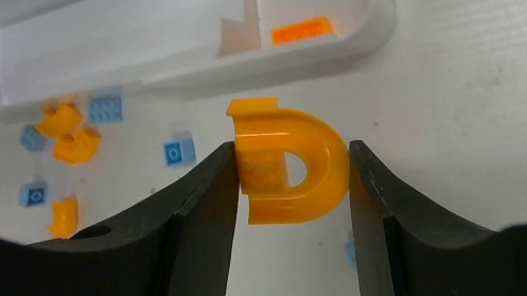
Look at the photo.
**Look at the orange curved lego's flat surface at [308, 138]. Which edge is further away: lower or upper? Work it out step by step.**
Normal (right, down, forward): (-0.08, 0.24, -0.97)
Result: lower

